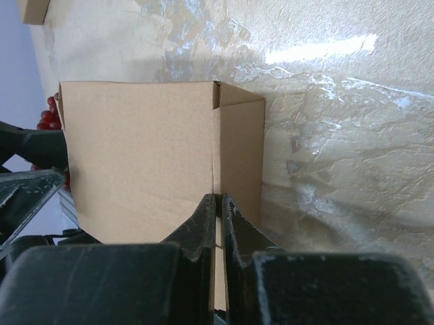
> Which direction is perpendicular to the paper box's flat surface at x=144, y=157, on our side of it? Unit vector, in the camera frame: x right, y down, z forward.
(-0.64, 0.19, -0.75)
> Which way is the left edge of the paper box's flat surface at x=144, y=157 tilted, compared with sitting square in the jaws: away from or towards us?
away
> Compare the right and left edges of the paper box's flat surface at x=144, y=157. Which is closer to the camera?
right
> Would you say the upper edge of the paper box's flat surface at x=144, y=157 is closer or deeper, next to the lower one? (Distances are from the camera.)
closer
